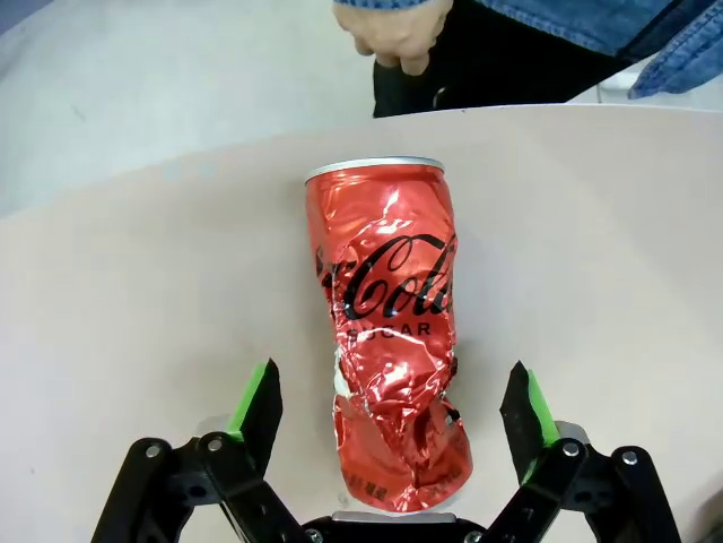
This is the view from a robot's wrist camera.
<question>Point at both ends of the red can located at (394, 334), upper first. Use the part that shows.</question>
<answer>(379, 157) and (406, 511)</answer>
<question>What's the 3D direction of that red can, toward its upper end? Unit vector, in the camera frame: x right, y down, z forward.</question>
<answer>x=-0.09, y=-0.99, z=-0.08</answer>
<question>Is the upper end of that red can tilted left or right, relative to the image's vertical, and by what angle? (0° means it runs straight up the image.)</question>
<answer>left by 4 deg</answer>
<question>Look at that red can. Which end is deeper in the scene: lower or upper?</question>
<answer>the lower end</answer>
